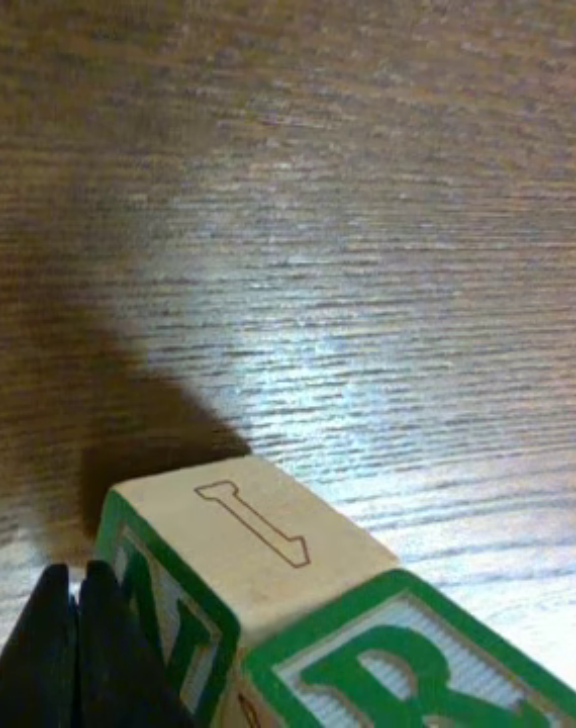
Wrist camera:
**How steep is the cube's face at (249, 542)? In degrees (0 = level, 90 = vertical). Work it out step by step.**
Normal (right, down, forward): [0.21, -0.92, -0.34]
Up: [0.55, 0.41, -0.73]
Result: 90°

